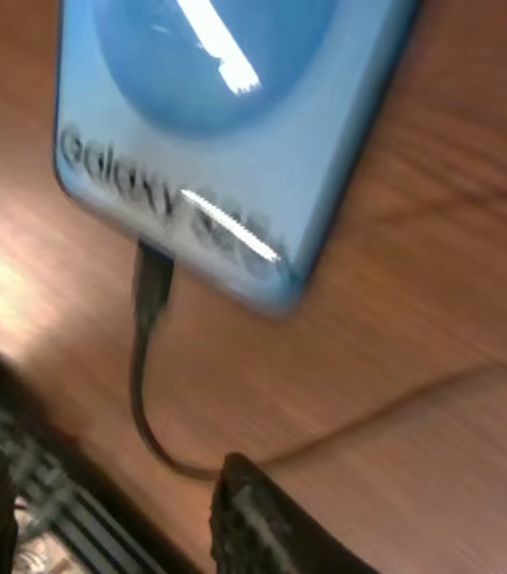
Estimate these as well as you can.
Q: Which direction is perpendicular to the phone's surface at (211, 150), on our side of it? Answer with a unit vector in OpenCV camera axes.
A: [-0.51, 0.29, -0.81]
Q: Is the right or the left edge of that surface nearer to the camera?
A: The right edge.
